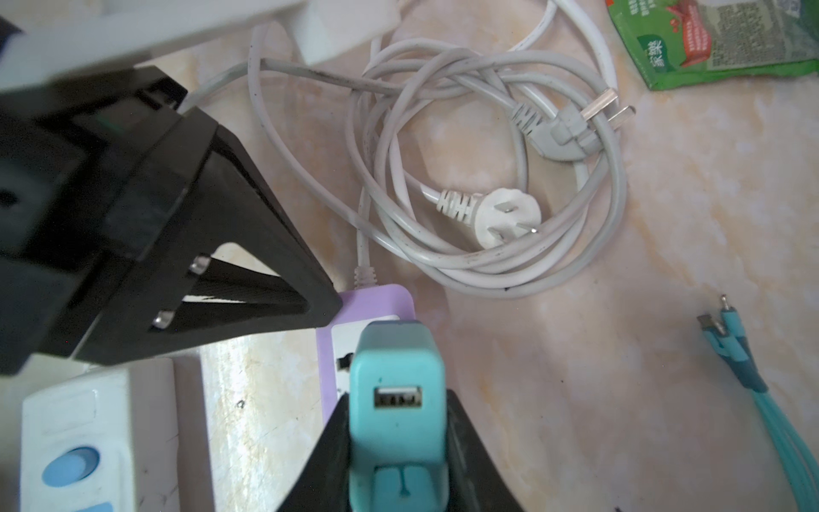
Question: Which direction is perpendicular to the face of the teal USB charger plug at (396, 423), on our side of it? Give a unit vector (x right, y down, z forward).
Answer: (0.07, -0.04, -1.00)

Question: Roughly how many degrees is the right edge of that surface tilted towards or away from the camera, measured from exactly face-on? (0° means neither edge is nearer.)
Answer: Away by 2°.

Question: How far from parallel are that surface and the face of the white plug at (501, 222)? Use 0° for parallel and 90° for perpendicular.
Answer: 15°.

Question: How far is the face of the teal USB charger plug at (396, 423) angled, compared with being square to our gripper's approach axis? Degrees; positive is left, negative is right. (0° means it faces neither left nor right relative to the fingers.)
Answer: -1

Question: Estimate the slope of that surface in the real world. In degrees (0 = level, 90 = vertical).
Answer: 9°.

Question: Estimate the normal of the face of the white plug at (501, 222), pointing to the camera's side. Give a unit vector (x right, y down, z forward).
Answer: (0.01, 0.21, -0.98)

